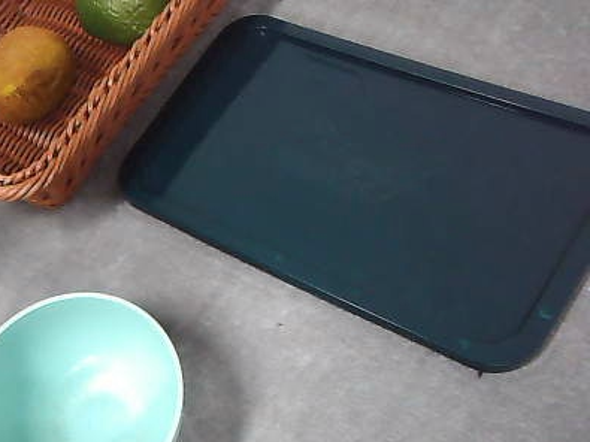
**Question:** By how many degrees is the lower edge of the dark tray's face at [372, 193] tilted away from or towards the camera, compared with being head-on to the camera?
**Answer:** towards by 35 degrees

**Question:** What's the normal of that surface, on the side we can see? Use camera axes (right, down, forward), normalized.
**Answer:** [-0.06, -0.55, -0.83]

